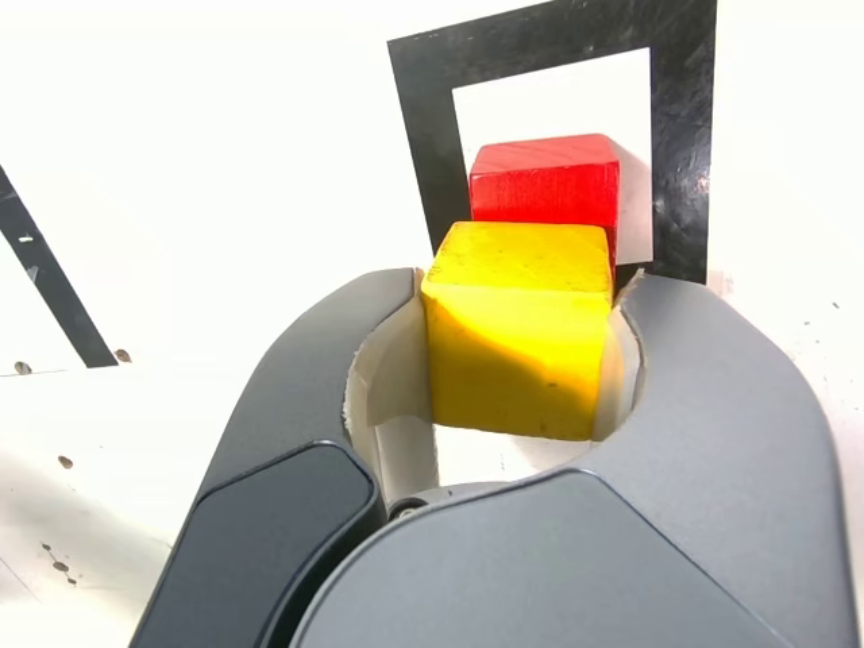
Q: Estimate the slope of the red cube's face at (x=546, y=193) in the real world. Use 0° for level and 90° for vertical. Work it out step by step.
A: Normal (right, down, forward): x=-0.22, y=0.41, z=-0.89
Up: x=-0.16, y=0.49, z=-0.85
Result: 6 deg
